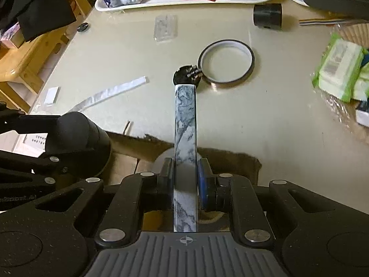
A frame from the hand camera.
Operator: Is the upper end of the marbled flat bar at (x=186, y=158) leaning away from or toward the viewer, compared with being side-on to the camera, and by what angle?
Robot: 21 deg away from the viewer.
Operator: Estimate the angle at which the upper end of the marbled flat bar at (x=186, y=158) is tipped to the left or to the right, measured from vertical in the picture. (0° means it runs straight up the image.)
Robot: 0 deg.
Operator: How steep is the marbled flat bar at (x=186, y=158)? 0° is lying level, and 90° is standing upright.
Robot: 0 deg.
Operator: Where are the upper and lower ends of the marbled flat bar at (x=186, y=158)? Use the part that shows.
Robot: (x=185, y=84) and (x=186, y=232)
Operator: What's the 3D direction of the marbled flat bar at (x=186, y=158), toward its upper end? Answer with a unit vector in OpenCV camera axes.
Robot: (0.00, -0.91, 0.41)
